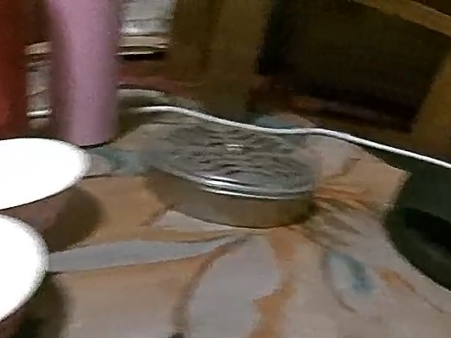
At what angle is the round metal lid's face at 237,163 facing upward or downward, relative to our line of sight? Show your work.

Normal (right, down, forward): x=0.17, y=-0.89, z=-0.41
Result: 66° up

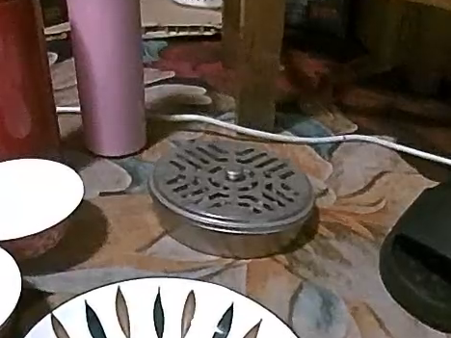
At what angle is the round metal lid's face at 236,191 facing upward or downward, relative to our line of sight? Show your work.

Normal (right, down, forward): x=0.07, y=-0.86, z=-0.51
Result: 57° up

